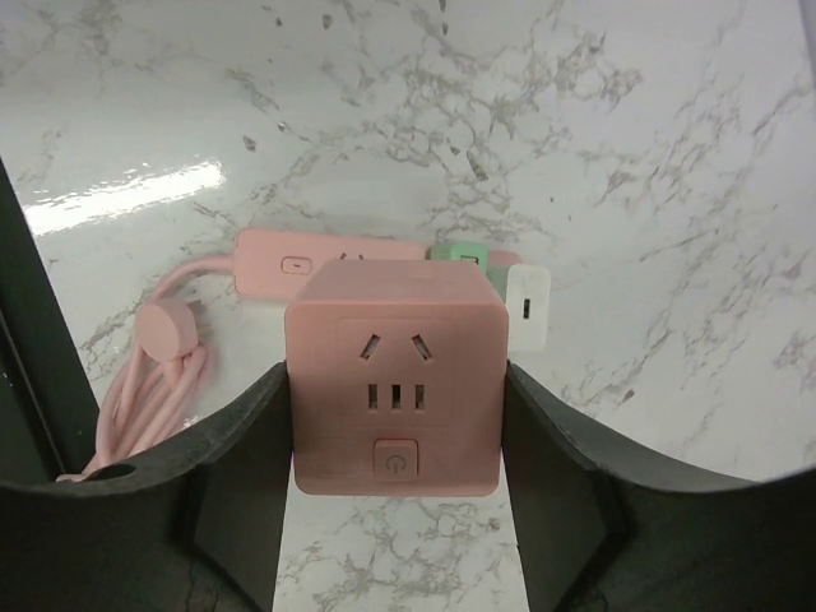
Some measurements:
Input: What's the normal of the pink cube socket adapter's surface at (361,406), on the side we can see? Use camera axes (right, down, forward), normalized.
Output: [0.00, 0.08, -1.00]
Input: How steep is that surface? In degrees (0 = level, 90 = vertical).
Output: 19 degrees
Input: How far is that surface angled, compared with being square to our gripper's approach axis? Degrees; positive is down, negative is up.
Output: -45
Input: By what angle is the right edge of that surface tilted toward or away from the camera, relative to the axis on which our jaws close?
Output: 0 degrees
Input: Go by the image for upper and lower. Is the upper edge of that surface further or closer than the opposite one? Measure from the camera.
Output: closer
